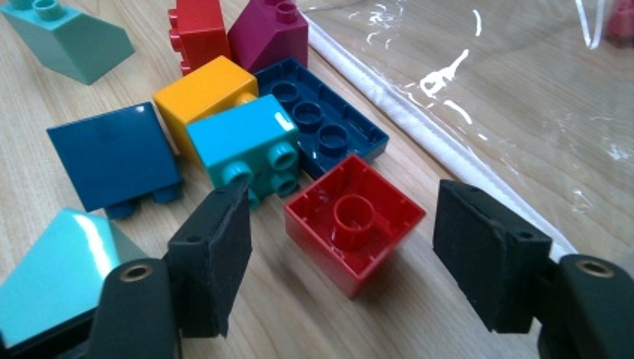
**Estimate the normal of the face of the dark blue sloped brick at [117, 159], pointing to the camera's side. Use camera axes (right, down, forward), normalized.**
(0.29, 0.07, -0.96)

